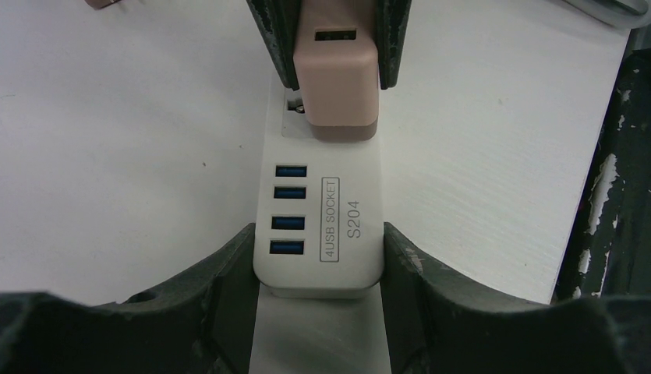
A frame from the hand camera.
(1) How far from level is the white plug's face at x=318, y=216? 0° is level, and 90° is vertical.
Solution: 1°
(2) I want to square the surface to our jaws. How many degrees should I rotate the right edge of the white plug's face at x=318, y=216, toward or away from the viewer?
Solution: Turn it 2° away from the viewer
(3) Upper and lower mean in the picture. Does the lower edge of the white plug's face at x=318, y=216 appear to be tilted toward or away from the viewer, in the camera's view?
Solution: Toward
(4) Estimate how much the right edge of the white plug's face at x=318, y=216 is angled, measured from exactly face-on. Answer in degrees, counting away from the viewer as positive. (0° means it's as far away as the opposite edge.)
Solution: -3
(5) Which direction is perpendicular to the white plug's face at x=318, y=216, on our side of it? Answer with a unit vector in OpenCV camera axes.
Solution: [-0.03, -0.37, -0.93]
